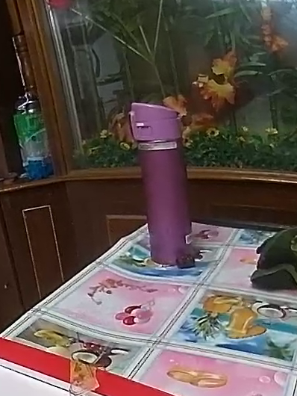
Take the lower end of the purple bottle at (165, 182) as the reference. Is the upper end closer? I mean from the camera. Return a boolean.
true
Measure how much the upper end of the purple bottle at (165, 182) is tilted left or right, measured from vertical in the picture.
8 degrees left
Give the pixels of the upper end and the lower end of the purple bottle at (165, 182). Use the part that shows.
(152, 101) and (174, 265)
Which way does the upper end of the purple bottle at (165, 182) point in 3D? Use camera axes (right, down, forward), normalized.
(-0.11, -0.97, -0.21)
